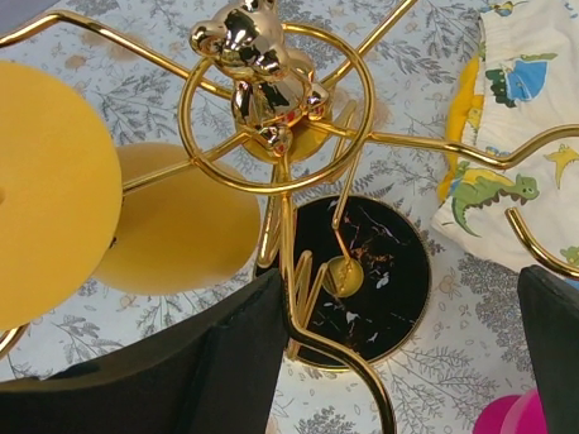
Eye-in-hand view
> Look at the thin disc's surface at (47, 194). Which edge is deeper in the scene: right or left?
The left edge.
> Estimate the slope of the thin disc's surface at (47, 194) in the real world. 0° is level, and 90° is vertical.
22 degrees.
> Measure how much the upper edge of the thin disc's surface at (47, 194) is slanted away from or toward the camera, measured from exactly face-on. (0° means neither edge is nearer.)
4 degrees away from the camera.
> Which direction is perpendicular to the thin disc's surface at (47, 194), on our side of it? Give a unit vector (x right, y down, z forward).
(-0.20, -0.02, -0.98)
